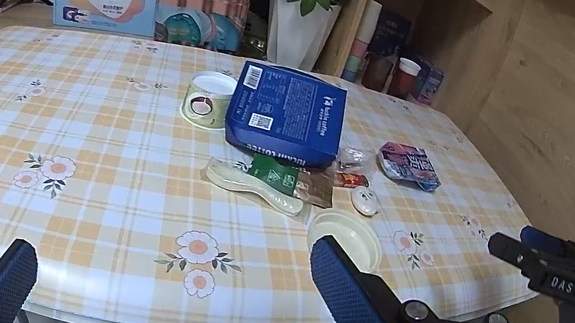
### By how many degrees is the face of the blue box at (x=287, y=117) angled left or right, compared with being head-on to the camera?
11 degrees right.

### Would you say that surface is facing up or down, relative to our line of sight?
Up.

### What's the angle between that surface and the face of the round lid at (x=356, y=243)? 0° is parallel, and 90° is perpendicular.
28 degrees.

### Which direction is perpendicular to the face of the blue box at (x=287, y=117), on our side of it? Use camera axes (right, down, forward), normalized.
x=0.16, y=-0.45, z=-0.88

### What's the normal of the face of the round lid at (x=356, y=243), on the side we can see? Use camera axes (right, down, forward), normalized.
x=0.34, y=-0.76, z=-0.56

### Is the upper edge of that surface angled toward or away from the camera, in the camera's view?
Away.

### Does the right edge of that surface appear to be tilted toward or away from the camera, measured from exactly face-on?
Away.

